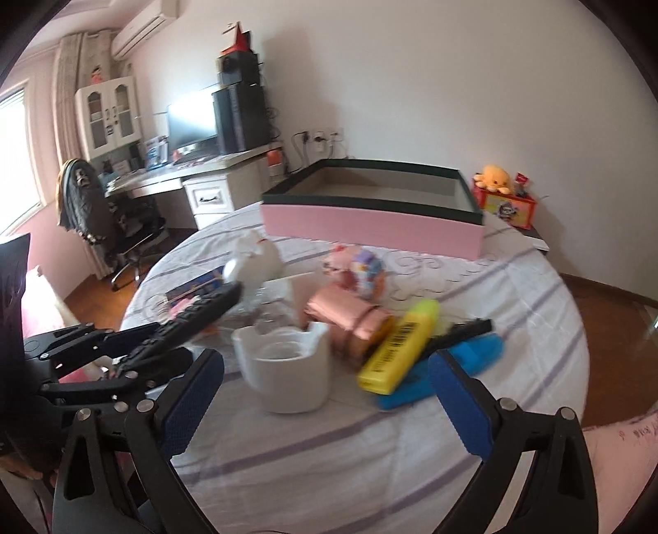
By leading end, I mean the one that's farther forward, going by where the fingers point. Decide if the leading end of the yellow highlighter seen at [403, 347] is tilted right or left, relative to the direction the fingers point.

right

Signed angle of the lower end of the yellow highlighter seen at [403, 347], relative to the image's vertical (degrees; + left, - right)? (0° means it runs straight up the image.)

35

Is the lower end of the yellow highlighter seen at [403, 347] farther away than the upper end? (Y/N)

N

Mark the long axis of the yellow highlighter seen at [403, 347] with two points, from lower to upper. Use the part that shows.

[369, 393] and [434, 299]

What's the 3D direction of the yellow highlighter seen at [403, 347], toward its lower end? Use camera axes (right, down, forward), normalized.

x=-0.60, y=0.36, z=-0.71

